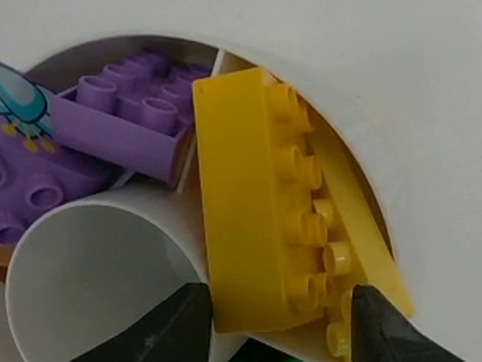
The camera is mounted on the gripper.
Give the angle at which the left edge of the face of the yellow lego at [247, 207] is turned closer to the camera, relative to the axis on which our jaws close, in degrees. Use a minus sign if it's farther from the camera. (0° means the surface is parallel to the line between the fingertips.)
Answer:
-11
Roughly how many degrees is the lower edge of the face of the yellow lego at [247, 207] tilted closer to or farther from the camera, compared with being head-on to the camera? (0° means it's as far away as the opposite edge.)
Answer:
closer to the camera by 2°
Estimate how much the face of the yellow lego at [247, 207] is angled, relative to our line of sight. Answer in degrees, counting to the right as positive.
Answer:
-16
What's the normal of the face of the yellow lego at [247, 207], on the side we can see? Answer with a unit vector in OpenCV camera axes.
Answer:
[-0.29, -0.07, -0.95]
